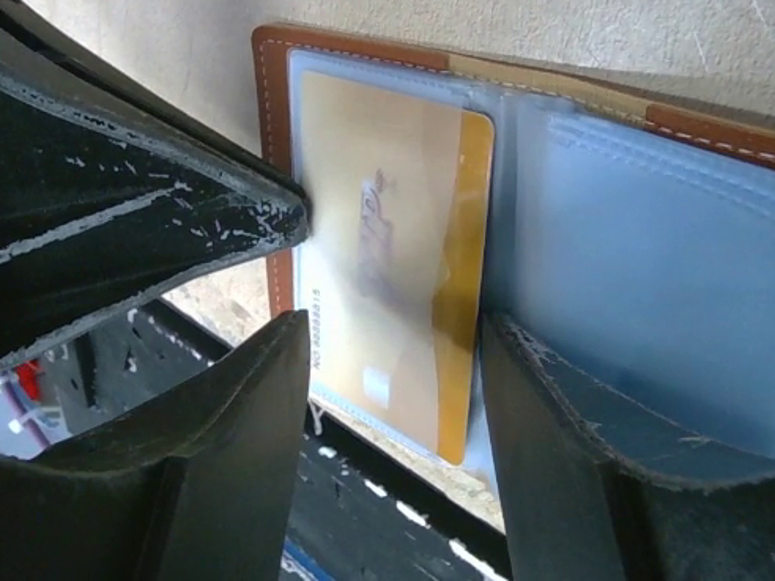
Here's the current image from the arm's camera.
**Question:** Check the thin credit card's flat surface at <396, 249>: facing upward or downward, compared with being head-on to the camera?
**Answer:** down

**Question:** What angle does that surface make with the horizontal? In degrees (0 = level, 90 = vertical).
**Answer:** 3°

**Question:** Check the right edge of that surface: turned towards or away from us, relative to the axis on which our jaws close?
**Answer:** towards

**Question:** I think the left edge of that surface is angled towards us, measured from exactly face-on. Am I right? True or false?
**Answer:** false

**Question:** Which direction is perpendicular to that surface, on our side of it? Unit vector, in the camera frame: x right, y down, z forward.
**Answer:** x=-0.62, y=0.39, z=-0.68

